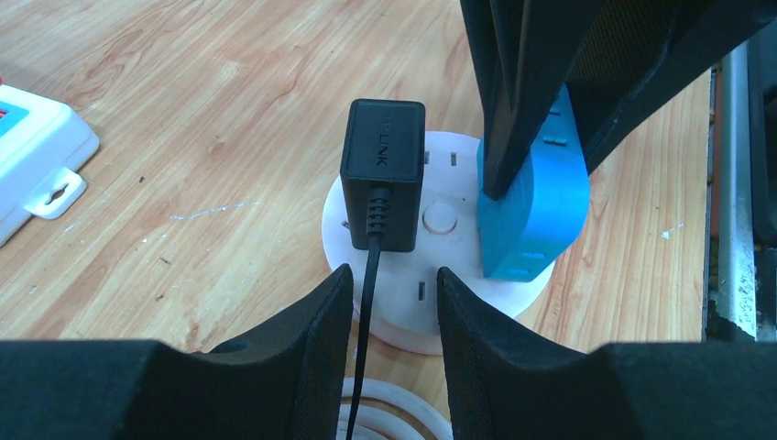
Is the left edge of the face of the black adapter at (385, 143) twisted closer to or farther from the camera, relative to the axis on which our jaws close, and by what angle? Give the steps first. Normal (right, down, forward): (-0.03, -0.45, -0.89)
Line between the fingertips: (1.00, 0.02, -0.03)
Result: 1 deg farther from the camera
